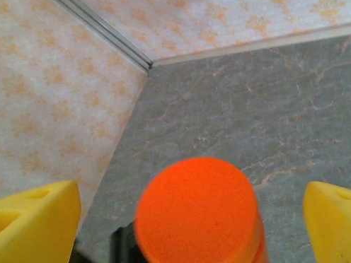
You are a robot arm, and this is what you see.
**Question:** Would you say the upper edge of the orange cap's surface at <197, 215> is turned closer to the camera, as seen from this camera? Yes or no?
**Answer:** no

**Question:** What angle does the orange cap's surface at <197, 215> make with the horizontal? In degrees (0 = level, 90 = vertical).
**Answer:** 29 deg

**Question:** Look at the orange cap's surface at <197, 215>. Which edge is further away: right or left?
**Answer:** left

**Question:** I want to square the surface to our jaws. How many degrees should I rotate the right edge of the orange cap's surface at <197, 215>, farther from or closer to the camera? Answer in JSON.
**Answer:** {"turn": "farther", "degrees": 10}

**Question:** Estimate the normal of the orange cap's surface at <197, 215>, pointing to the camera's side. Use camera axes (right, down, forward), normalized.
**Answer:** (-0.22, -0.70, -0.68)

